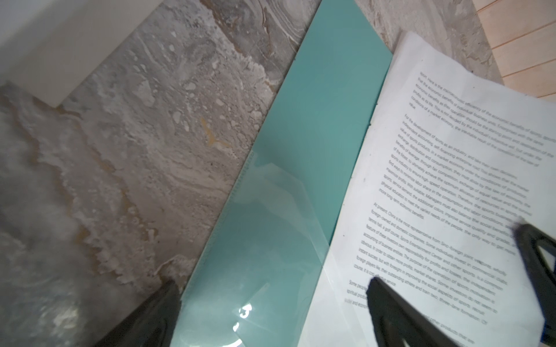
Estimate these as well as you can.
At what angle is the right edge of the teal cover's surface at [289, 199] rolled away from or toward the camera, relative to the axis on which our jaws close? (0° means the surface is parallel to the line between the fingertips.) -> Away by 27°.
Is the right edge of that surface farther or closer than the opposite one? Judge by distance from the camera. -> Farther.
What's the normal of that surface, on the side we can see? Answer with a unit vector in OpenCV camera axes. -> (0.49, -0.03, -0.87)
